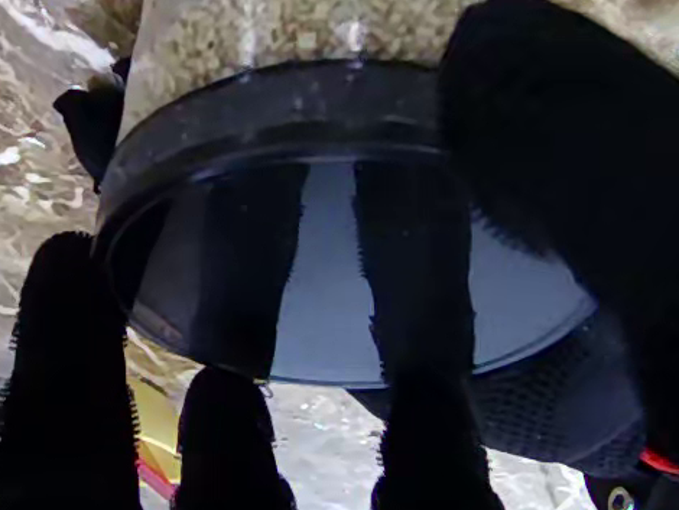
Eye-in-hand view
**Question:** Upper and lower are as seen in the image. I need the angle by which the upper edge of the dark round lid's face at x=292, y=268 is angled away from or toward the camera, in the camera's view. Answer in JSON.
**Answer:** {"direction": "toward", "degrees": 55}

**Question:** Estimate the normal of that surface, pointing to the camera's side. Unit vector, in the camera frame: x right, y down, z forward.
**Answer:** [-0.04, 0.81, -0.58]

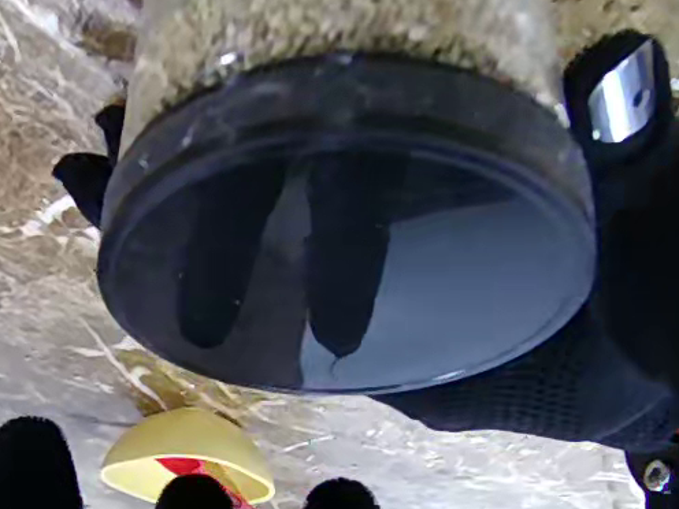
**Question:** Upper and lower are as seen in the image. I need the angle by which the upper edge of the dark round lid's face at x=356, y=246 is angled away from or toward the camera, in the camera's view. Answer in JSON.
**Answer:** {"direction": "toward", "degrees": 47}

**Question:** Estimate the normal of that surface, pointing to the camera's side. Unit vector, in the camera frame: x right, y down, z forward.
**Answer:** [0.05, 0.74, -0.67]

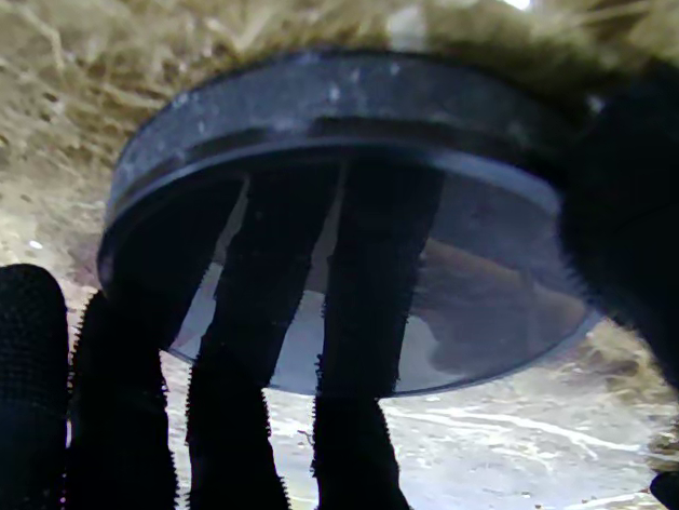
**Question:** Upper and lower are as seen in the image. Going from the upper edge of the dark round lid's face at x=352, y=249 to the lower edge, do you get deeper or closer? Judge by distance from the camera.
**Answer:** deeper

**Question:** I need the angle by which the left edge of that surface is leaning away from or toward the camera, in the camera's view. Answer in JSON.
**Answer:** {"direction": "away", "degrees": 3}

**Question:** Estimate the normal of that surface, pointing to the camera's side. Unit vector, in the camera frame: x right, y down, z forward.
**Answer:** [-0.05, 0.81, -0.58]

